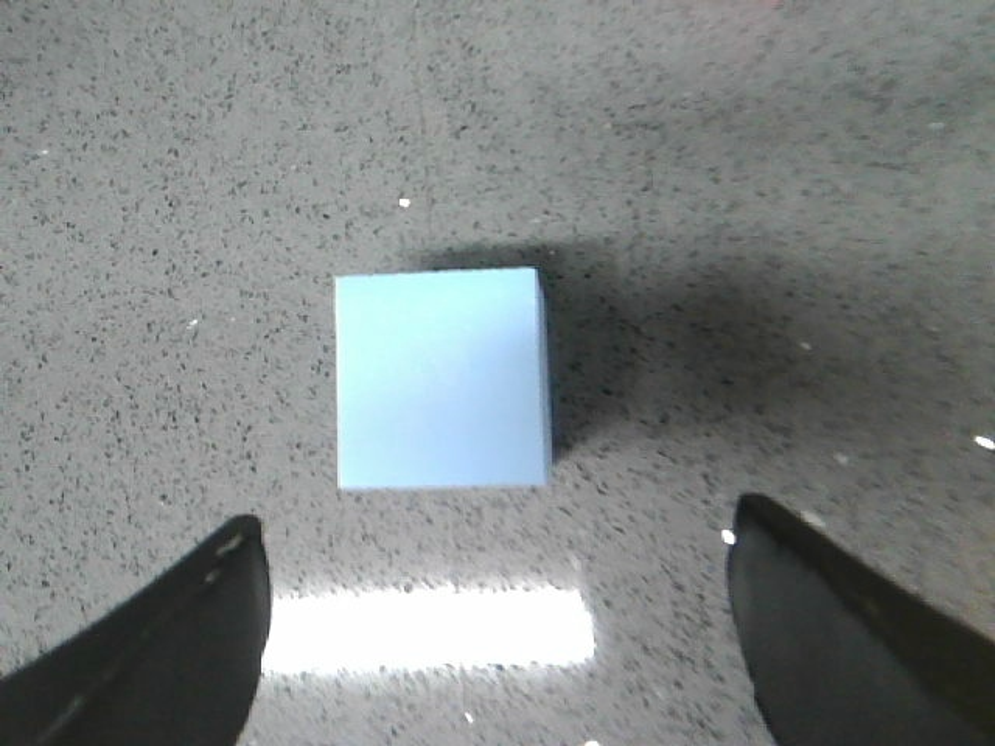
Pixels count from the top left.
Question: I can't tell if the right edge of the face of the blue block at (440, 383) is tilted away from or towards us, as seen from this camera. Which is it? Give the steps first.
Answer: Normal (right, down, forward): (-0.11, -0.08, -0.99)
Result: towards

